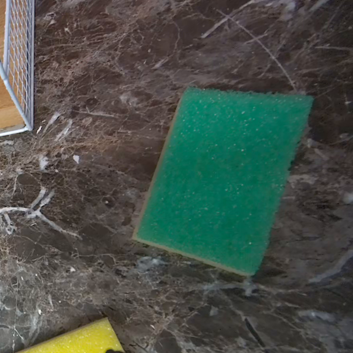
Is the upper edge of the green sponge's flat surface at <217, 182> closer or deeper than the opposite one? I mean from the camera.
deeper
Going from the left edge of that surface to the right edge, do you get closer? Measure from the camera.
no
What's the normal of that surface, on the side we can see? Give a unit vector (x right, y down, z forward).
x=0.14, y=-0.35, z=-0.93
